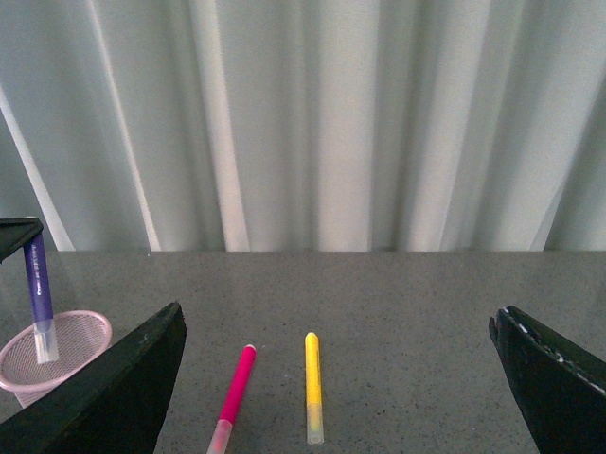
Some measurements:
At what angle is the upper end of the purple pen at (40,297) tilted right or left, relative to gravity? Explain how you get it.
Ends: upper (32,234); lower (48,362)
Axis, lower to upper (right, down, forward): (0.06, -0.97, -0.24)
Up: (-0.02, -0.88, -0.48)
Result: 14° right
